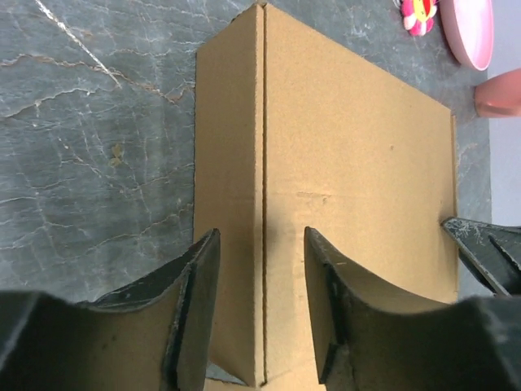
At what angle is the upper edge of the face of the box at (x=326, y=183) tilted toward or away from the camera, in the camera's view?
Away by 5°.

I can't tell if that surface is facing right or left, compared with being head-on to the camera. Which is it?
Right.

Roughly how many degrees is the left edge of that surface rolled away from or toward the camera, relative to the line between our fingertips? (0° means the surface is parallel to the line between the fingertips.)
Toward by 41°.

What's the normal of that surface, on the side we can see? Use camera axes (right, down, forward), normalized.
[0.64, -0.03, -0.76]

